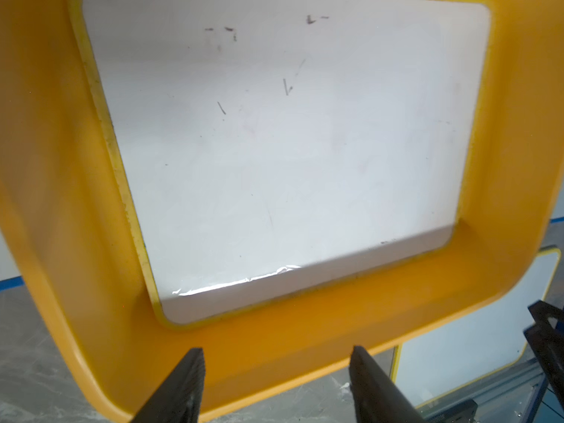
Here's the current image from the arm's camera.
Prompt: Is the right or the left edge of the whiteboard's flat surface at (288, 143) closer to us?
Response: Left

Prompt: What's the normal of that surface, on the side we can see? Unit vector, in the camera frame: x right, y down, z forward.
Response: x=0.36, y=0.32, z=-0.88

